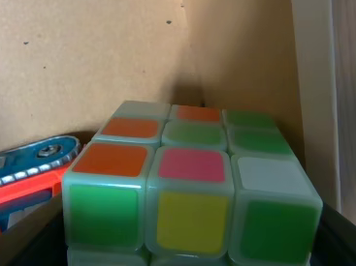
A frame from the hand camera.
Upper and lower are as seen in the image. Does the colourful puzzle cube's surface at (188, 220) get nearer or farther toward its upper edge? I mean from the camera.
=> nearer
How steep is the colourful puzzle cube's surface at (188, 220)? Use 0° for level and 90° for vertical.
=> 20 degrees
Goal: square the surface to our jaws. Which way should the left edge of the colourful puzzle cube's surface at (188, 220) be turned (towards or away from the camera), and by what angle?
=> 0 degrees
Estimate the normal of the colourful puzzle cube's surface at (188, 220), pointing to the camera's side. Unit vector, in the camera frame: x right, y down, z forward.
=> (-0.03, 0.38, -0.92)
